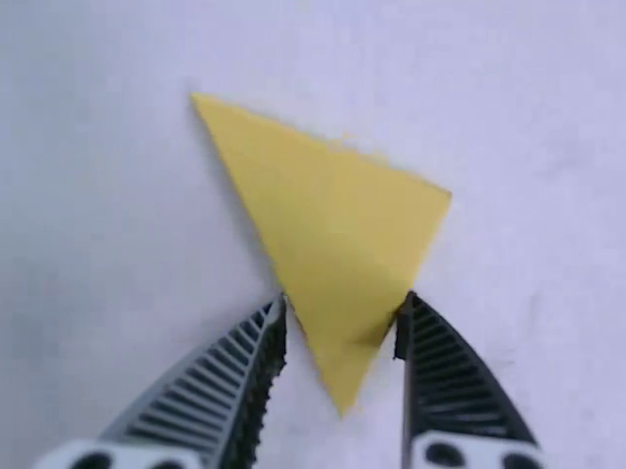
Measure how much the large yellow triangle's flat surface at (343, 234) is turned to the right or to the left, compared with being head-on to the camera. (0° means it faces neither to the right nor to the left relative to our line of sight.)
1 degree to the left
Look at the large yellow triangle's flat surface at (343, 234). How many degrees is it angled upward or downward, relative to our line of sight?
9 degrees downward
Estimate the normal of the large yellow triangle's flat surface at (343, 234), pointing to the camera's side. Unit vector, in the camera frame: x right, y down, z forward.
(-0.08, 0.16, -0.98)
